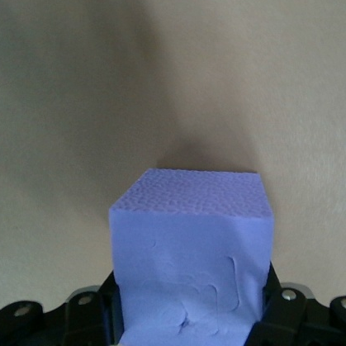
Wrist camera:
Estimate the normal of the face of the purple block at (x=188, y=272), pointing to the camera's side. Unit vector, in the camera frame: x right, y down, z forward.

x=-0.16, y=0.25, z=-0.95

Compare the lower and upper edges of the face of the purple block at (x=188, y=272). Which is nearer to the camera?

Upper.

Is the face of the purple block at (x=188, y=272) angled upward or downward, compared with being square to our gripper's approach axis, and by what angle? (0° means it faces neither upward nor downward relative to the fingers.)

4° down.

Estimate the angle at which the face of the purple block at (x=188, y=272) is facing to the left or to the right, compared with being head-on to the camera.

7° left.

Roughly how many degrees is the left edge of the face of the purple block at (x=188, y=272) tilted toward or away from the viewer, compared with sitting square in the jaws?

2° away.

